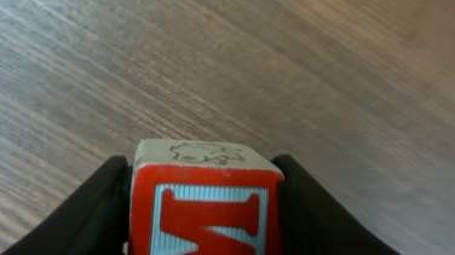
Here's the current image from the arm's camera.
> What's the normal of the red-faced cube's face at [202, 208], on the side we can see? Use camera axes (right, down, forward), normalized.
(0.14, 0.16, -0.98)
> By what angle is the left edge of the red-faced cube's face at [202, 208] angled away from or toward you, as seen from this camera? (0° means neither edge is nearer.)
5° toward
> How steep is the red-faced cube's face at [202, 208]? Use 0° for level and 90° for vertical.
3°
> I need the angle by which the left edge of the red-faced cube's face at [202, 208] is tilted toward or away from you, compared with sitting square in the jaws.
5° toward
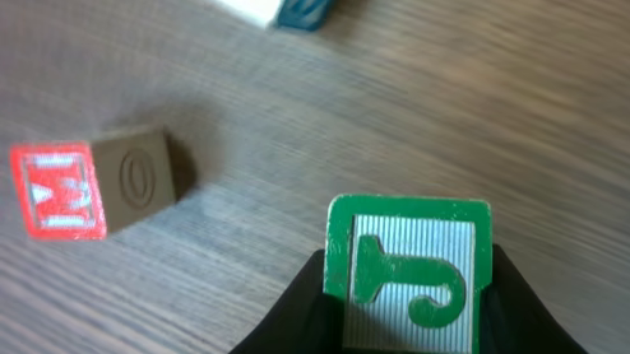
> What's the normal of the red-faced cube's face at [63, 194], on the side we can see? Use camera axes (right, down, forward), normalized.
(-0.36, 0.28, -0.89)
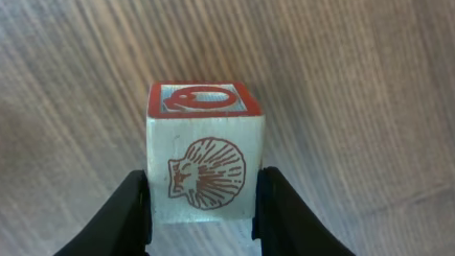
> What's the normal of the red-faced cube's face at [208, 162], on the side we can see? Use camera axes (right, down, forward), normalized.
(0.13, 0.36, -0.93)
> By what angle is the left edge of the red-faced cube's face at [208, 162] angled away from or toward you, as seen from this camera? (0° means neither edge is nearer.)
5° toward
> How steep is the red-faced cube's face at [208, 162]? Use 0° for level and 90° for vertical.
4°
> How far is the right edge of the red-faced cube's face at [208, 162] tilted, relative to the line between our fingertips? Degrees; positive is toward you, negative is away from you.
-4
